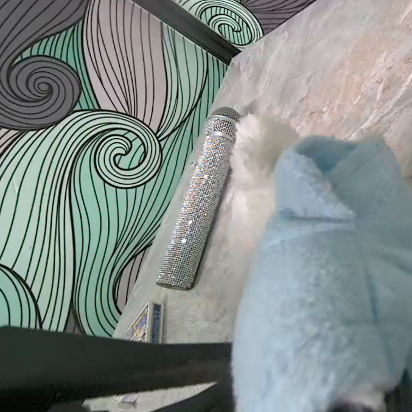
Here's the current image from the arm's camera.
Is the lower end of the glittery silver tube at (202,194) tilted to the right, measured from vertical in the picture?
No.

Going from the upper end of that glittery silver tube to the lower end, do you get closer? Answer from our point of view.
Yes.

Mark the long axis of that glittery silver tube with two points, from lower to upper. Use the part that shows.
(173,288) and (229,108)

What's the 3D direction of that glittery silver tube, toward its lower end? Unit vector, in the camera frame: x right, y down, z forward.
(-0.26, 0.93, -0.25)

